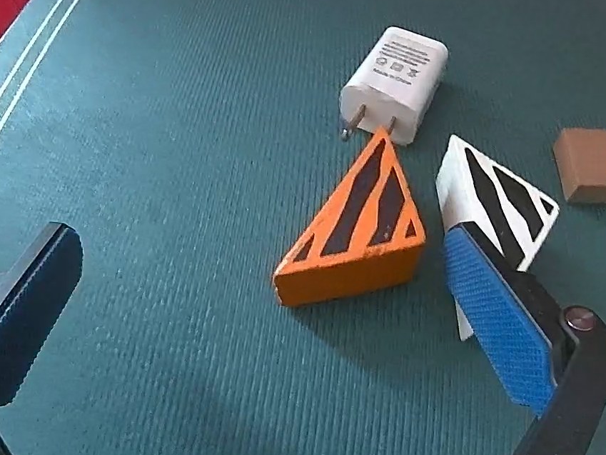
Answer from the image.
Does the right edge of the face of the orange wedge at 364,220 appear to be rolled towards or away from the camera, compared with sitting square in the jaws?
Towards
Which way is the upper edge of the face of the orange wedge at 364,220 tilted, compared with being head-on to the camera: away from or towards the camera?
Away
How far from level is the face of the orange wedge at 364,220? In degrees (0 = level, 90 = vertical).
8°
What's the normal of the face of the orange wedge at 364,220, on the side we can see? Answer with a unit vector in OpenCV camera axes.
x=-0.11, y=-0.55, z=-0.83
